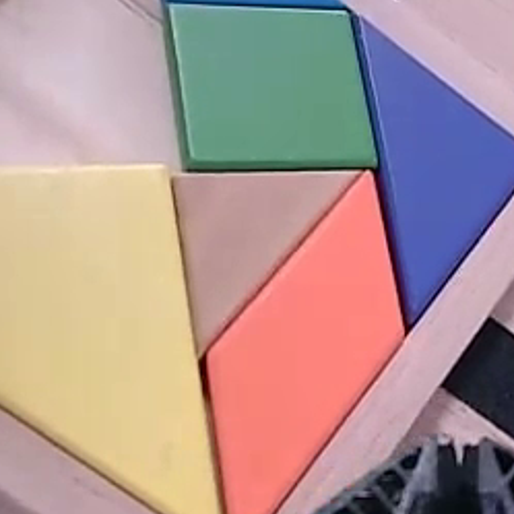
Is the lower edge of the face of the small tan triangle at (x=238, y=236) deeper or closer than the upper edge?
Closer.

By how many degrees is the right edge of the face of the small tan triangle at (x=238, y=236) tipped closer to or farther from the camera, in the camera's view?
6 deg farther from the camera.

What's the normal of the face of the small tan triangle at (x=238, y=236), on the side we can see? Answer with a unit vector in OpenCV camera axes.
[0.10, -0.42, -0.90]

